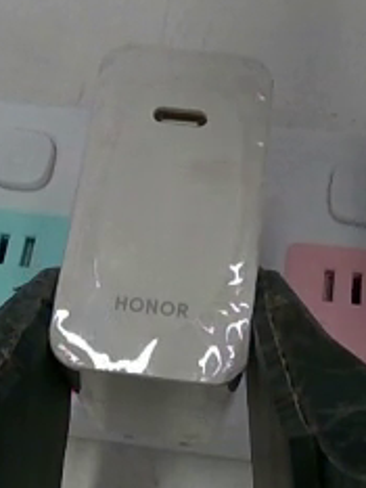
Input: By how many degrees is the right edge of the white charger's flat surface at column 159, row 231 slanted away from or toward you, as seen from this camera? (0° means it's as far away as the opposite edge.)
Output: toward me by 3°
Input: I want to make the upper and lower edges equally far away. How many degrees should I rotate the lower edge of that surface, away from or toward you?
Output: turn it away from me by 23°
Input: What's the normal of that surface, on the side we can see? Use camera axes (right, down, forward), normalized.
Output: (-0.02, -0.37, -0.93)
